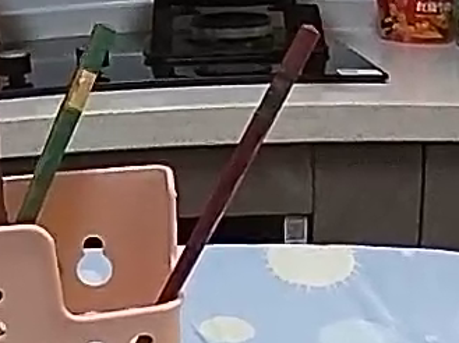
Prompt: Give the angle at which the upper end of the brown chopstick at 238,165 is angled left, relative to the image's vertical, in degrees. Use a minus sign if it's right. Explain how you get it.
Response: Ends: upper 312,26; lower 163,304
Result: -28

